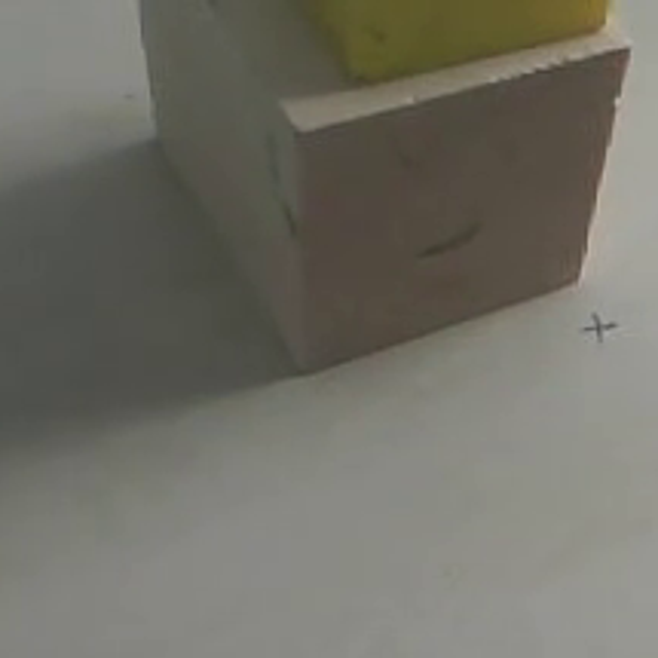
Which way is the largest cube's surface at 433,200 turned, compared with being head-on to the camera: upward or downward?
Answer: downward
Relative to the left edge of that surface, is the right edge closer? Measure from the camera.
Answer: no
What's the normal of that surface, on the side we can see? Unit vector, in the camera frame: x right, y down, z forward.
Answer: [0.43, 0.73, -0.54]
